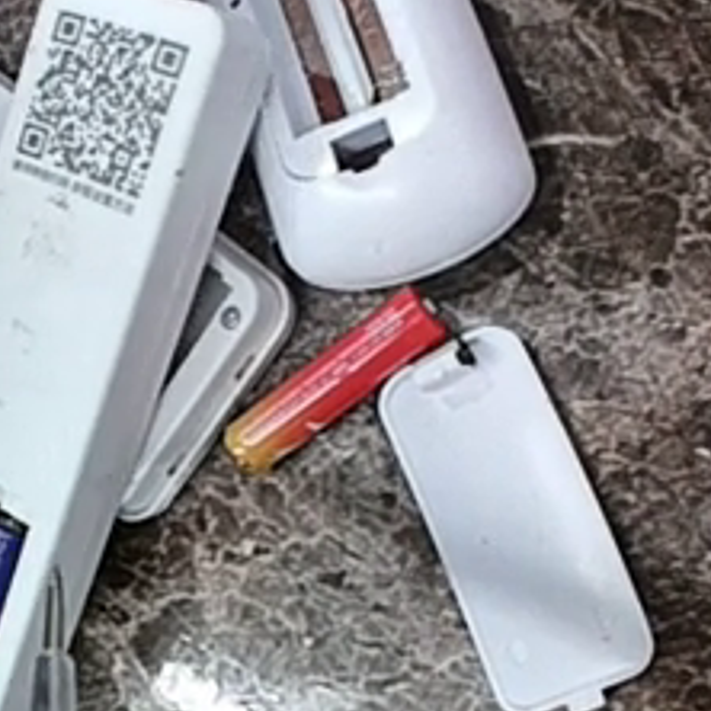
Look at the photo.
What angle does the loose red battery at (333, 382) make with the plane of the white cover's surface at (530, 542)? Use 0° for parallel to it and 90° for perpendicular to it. 3 deg.
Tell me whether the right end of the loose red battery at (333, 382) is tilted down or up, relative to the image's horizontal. Up.
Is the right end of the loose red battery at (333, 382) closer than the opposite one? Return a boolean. True
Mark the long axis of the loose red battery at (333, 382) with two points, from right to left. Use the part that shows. (432, 305) and (233, 458)
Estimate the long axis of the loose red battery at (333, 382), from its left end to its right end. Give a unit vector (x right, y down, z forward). x=0.77, y=-0.59, z=-0.23
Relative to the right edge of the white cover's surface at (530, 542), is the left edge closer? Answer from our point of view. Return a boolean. False
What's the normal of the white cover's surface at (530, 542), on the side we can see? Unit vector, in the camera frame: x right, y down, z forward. x=-0.40, y=-0.08, z=-0.91
